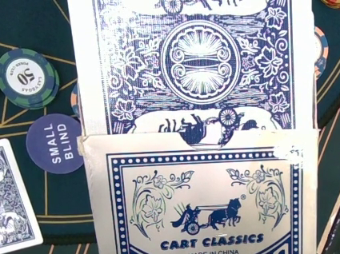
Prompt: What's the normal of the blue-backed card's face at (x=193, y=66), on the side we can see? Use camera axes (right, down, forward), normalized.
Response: x=-0.06, y=-0.02, z=-1.00

